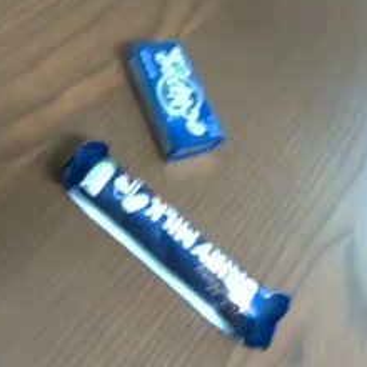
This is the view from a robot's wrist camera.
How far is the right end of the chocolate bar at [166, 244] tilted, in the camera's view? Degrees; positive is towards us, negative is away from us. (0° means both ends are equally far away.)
-11
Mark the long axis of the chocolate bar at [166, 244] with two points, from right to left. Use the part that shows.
[274, 337] and [68, 160]
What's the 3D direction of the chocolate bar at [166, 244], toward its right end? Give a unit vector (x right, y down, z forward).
[0.76, 0.64, 0.13]
